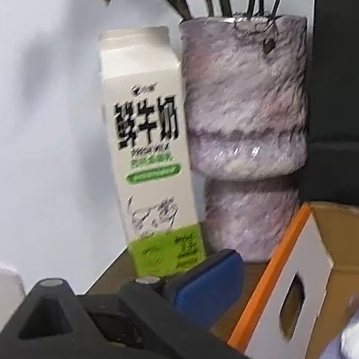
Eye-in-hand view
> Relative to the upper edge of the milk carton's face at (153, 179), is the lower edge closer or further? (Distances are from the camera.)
further
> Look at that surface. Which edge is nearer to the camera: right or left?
left
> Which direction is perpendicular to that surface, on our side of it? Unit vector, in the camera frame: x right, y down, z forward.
(0.24, 0.28, -0.93)
